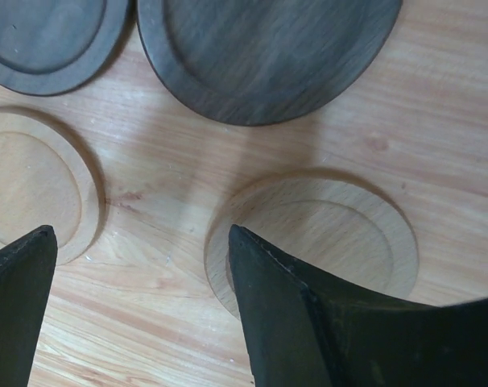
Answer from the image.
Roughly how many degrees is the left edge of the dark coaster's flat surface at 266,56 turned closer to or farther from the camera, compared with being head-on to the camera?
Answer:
3 degrees closer
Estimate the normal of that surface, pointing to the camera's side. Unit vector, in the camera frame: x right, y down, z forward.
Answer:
x=0.00, y=0.36, z=-0.93
